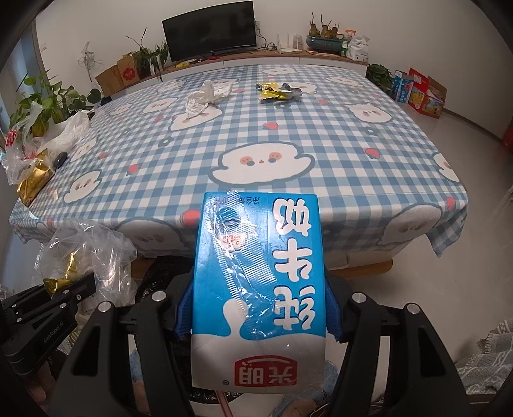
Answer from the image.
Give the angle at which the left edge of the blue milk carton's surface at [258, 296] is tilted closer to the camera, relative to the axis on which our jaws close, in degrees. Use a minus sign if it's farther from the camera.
1
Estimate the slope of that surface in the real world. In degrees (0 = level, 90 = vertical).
8°.
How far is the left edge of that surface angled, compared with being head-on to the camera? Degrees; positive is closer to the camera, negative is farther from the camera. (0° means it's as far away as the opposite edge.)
1
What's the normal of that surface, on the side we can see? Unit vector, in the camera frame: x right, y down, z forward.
x=0.00, y=-0.49, z=-0.87
